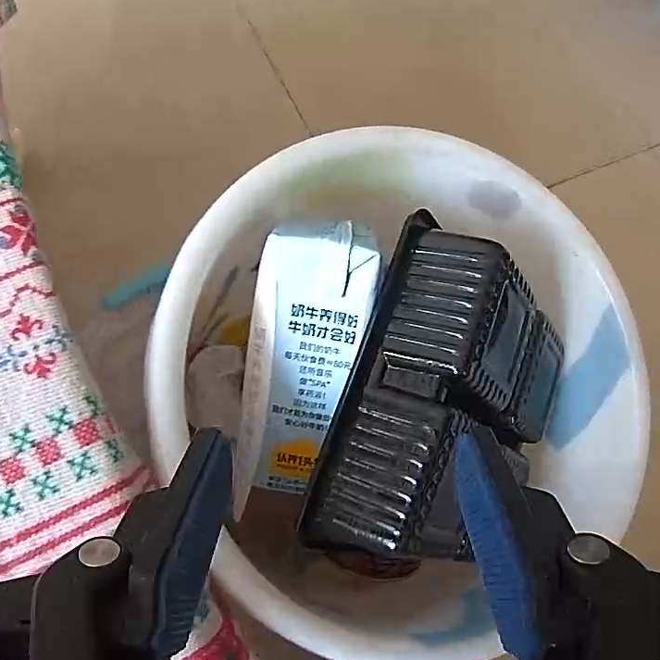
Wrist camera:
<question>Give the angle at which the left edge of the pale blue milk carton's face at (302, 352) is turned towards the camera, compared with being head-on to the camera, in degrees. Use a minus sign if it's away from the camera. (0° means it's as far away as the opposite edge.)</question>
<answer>-7</answer>
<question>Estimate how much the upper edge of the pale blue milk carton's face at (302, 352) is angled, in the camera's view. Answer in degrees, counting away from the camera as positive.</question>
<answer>-6</answer>
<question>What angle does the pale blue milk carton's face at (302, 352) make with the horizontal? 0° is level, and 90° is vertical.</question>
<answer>31 degrees</answer>
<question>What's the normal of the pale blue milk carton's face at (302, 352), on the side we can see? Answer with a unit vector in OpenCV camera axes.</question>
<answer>x=-0.07, y=0.06, z=-1.00</answer>
